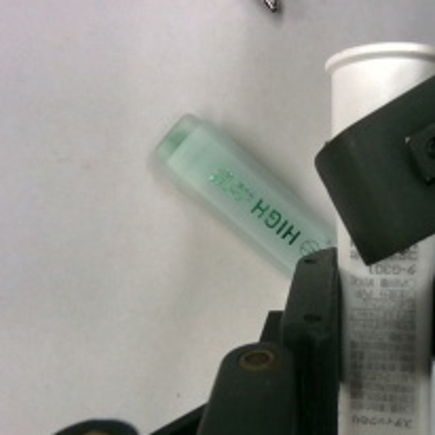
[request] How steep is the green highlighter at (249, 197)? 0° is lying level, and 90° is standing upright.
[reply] 1 deg.
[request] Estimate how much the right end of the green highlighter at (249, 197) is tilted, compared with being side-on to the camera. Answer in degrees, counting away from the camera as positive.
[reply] -8
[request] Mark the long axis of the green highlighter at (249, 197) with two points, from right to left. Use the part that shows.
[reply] (320, 260) and (171, 129)
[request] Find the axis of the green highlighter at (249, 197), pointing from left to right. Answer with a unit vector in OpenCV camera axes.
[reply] [0.74, 0.66, -0.16]
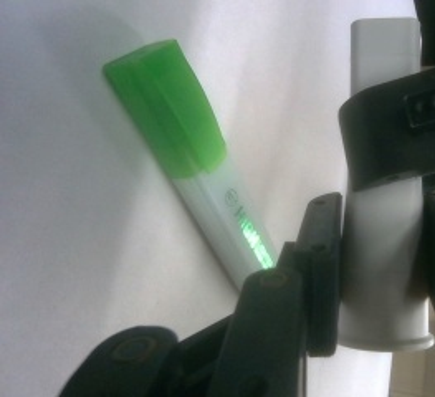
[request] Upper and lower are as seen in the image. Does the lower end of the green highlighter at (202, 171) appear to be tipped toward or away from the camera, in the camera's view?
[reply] Away.
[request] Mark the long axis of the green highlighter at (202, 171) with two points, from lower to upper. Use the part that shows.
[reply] (257, 277) and (140, 47)
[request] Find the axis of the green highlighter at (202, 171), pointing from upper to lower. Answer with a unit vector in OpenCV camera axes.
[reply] [0.38, 0.78, 0.50]
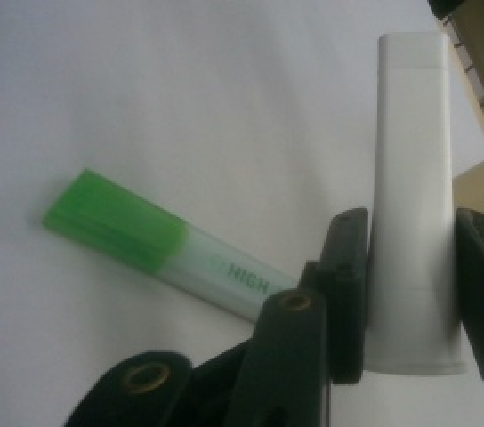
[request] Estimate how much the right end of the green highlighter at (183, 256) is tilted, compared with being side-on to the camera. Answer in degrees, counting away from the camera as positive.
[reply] 11
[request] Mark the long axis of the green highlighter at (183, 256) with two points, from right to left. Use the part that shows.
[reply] (283, 305) and (60, 196)
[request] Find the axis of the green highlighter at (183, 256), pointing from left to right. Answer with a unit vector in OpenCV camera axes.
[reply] [0.82, 0.52, 0.23]
